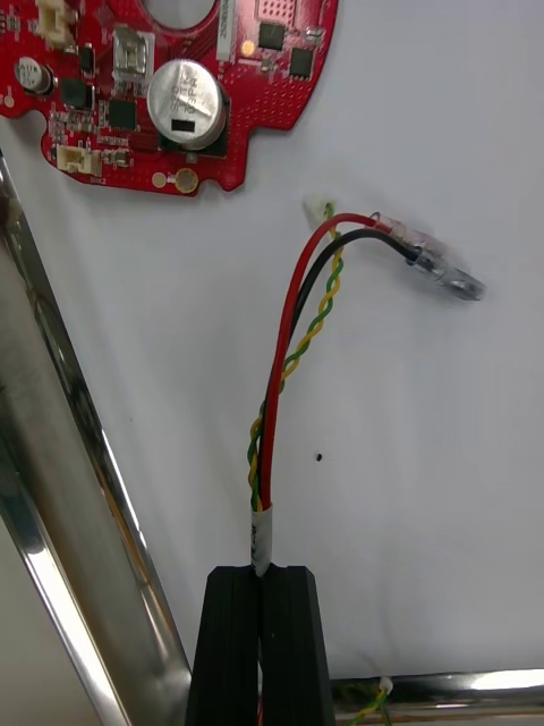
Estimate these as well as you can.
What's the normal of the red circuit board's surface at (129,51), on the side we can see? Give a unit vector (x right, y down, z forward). (0.05, 0.34, -0.94)
